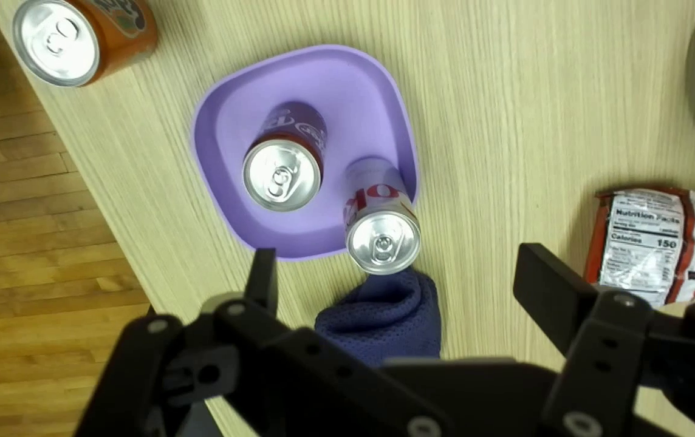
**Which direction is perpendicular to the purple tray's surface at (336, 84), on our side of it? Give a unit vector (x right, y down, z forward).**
x=-0.01, y=0.45, z=-0.89

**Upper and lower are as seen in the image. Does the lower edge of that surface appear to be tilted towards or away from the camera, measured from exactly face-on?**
Away from the camera

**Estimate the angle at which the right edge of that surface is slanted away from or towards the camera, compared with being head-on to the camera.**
2 degrees towards the camera

